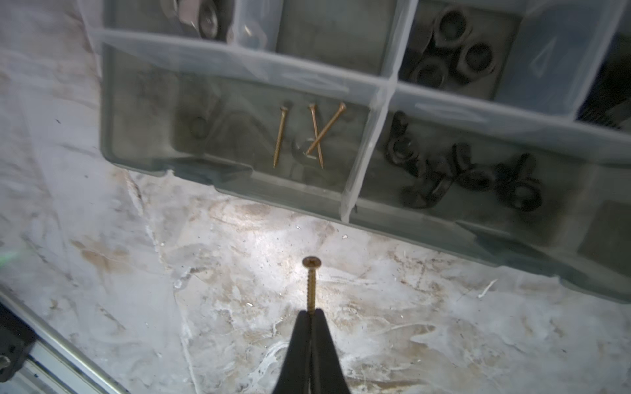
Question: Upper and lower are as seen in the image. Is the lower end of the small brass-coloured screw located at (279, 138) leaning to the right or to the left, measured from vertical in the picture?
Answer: Left.

